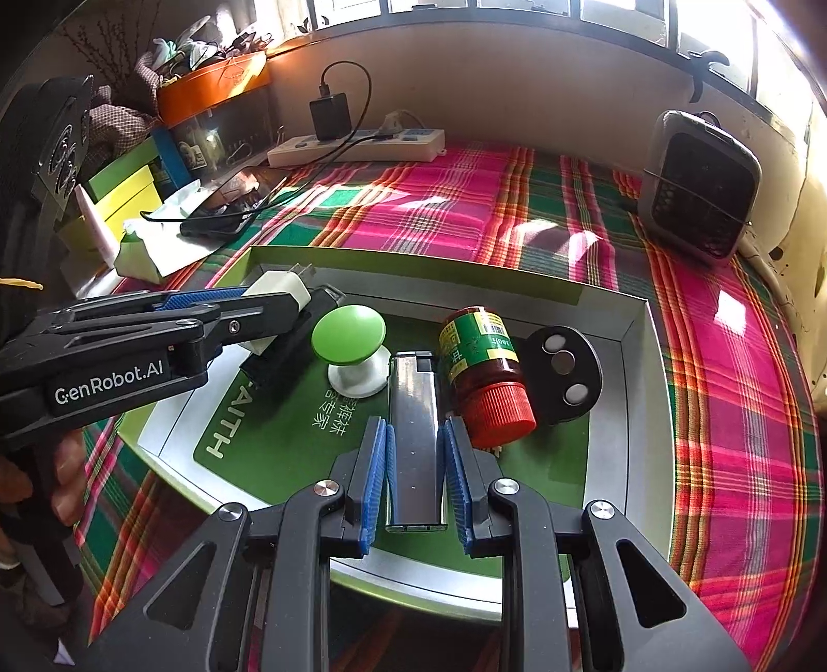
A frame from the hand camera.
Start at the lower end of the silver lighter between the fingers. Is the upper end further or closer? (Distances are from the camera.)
Further.

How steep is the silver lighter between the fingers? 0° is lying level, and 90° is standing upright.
0°.

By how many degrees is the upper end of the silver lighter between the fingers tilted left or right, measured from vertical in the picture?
2° left.

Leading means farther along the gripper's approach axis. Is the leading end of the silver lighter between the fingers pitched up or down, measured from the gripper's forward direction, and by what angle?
37° up.

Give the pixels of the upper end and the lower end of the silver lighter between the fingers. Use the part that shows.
(411, 351) and (419, 531)

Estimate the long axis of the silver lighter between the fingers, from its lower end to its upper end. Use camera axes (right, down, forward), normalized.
(-0.04, -0.77, 0.64)

